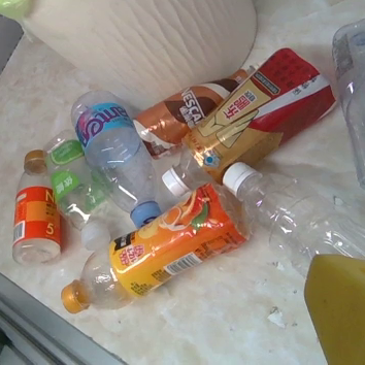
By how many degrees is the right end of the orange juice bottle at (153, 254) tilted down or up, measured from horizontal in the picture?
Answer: 31 degrees up
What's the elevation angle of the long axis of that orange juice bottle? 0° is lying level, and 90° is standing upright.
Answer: 3 degrees
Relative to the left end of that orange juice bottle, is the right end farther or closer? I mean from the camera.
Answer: closer
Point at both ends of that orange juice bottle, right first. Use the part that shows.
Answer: (238, 202) and (65, 307)
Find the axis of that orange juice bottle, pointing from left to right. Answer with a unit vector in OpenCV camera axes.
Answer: (0.80, -0.54, -0.26)
